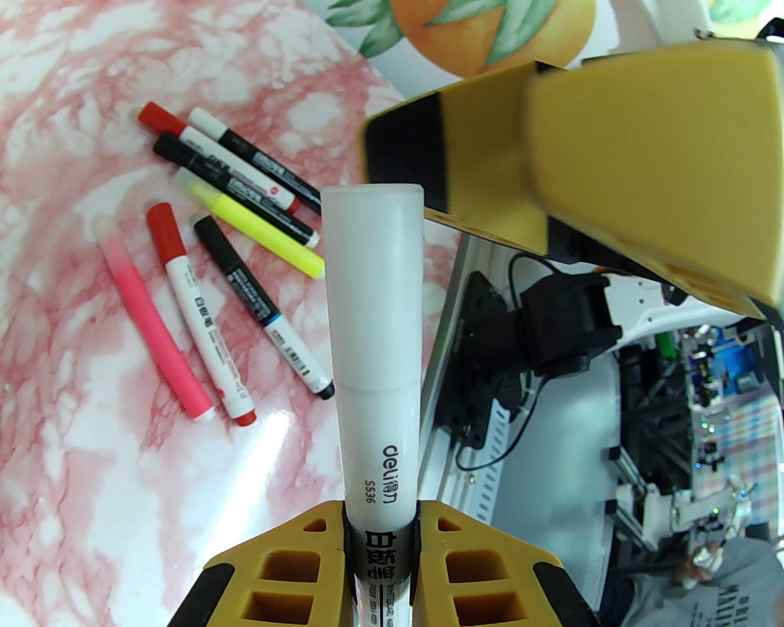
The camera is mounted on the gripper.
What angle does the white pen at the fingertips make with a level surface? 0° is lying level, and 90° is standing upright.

27 degrees.

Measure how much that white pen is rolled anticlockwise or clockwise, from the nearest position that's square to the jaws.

3 degrees anticlockwise.

